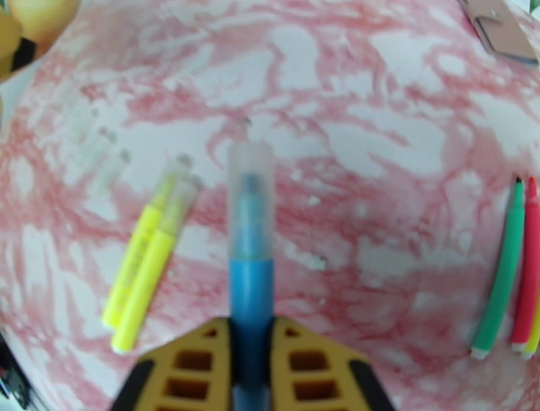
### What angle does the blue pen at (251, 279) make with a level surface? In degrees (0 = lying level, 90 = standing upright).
9°

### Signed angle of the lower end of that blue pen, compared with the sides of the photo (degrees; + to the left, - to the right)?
-1

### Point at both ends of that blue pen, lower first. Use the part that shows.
(253, 410) and (249, 142)

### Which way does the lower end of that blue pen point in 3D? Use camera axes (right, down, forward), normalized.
[0.02, 1.00, -0.08]

